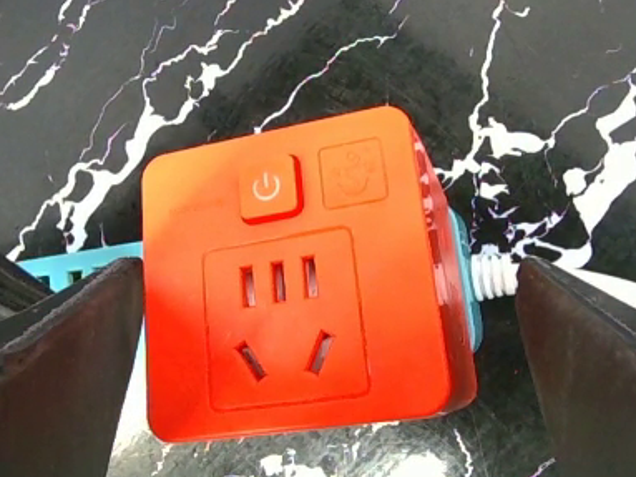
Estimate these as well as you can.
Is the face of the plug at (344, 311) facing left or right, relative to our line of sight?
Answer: left
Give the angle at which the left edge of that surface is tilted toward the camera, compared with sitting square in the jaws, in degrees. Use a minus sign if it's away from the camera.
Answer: -15
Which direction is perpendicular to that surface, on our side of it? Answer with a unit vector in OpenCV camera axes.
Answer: (-0.29, -0.16, -0.94)
